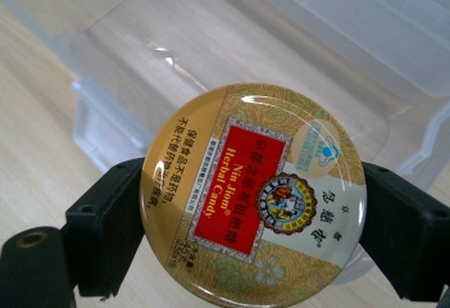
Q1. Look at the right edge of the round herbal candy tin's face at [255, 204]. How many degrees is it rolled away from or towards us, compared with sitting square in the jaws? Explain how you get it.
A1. Normal (right, down, forward): [-0.04, -0.16, -0.99]
Line between the fingertips: [1.00, 0.01, 0.03]
Result: towards by 4°

